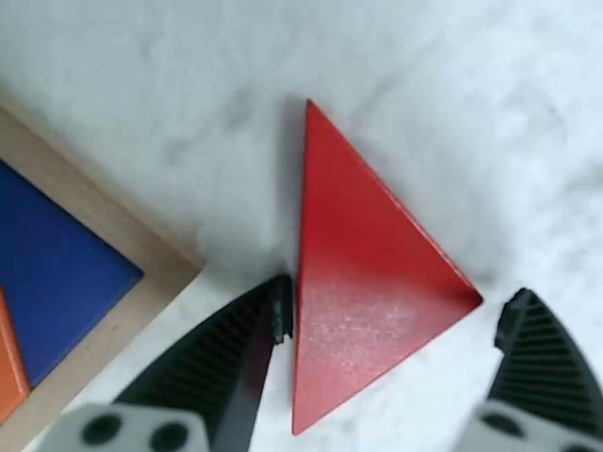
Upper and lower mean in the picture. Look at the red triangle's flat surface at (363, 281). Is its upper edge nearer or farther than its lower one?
Nearer
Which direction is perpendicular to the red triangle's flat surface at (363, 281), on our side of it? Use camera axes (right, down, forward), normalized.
[0.03, 0.33, -0.94]
